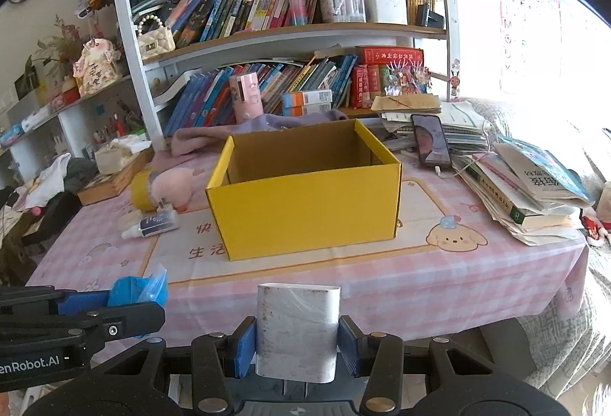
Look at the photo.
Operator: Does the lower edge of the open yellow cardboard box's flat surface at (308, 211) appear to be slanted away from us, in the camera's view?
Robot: Yes
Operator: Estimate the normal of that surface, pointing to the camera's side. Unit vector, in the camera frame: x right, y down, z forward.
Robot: x=0.10, y=0.54, z=-0.83
